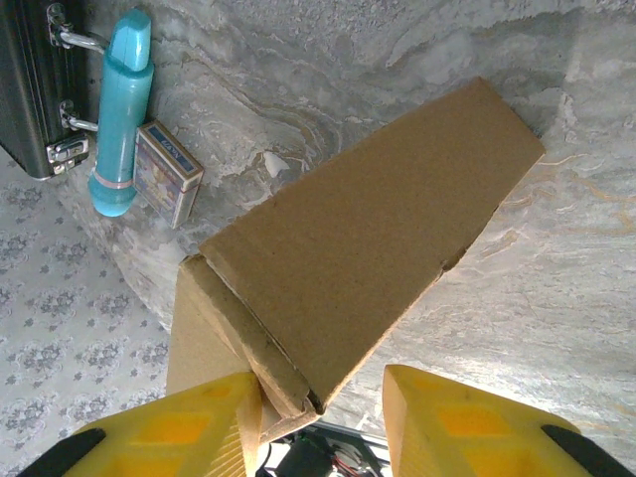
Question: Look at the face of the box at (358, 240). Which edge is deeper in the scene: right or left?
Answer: Right.

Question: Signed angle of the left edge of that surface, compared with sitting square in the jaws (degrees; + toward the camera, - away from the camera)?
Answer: 25

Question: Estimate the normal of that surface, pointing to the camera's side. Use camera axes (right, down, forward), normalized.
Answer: (0.41, -0.38, -0.83)

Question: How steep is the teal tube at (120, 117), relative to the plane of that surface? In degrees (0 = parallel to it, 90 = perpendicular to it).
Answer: 83°.

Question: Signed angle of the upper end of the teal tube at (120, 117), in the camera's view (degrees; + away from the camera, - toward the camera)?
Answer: -50

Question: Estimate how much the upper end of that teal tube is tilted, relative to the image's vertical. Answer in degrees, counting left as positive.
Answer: -7

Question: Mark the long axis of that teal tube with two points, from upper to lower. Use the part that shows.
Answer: (134, 8) and (107, 216)

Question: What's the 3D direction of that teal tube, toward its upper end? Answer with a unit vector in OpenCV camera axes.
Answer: (0.47, -0.46, -0.75)

